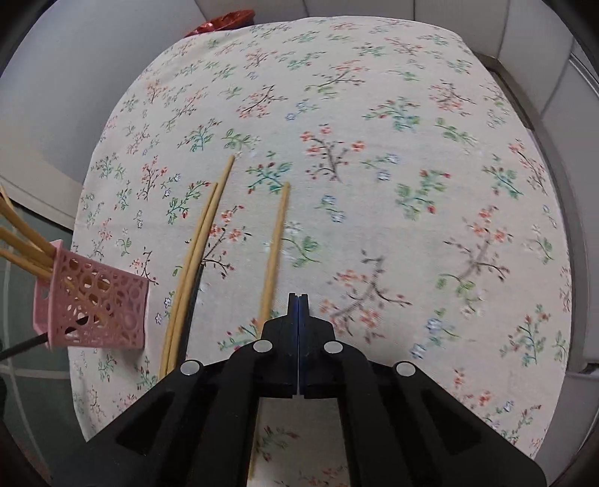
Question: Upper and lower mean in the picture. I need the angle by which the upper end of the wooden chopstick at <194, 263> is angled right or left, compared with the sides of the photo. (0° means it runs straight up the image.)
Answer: 16° right

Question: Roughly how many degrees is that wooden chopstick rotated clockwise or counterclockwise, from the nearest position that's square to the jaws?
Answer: 16° clockwise

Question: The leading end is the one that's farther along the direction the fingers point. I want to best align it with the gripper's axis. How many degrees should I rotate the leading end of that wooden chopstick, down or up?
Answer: Turn it 61° down

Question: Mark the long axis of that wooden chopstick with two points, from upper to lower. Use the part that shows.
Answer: <234, 156> and <170, 374>

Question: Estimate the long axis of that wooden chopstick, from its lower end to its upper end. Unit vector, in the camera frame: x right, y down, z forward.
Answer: (0.24, -0.94, 0.24)

